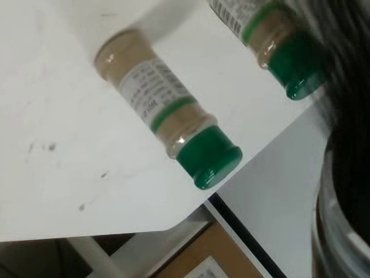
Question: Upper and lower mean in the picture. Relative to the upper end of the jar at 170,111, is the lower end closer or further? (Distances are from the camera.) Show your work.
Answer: Ends: lower 226,175; upper 109,40
Axis, upper to lower (right, down, forward): [0.61, 0.72, -0.32]
Result: closer

